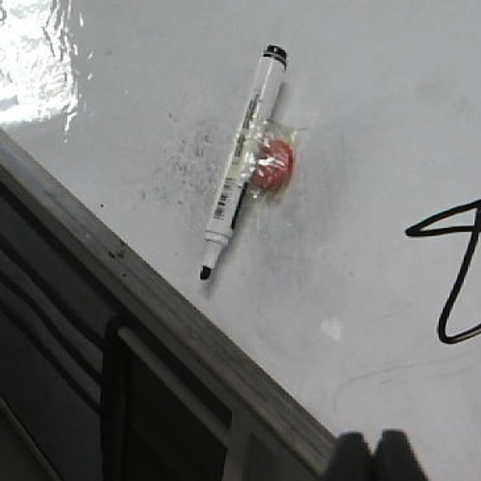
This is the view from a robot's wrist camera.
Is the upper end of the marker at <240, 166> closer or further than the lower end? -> Further.
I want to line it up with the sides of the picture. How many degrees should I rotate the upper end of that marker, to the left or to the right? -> Turn it 18 degrees left.
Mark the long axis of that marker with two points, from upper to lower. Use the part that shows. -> <279, 47> and <203, 279>
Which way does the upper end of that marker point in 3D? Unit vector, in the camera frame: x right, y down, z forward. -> [0.31, -0.93, 0.20]
